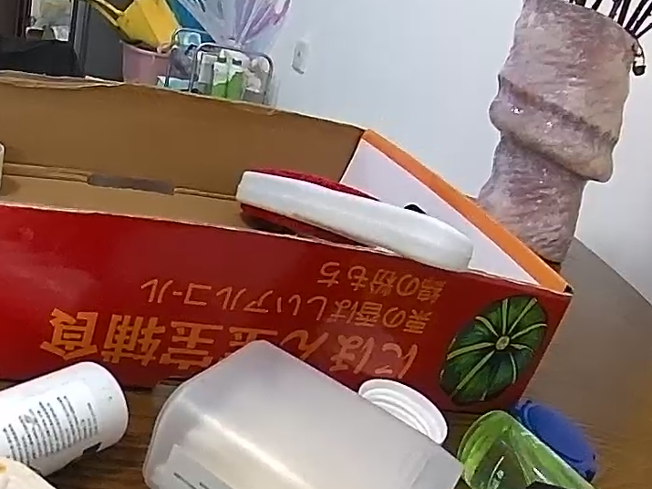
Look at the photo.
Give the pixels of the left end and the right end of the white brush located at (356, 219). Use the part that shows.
(237, 189) and (473, 255)
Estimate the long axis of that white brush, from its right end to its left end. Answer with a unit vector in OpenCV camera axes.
(-0.43, -0.15, 0.89)
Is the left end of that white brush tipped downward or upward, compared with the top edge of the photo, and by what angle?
16 deg upward
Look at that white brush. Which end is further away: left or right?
The left end
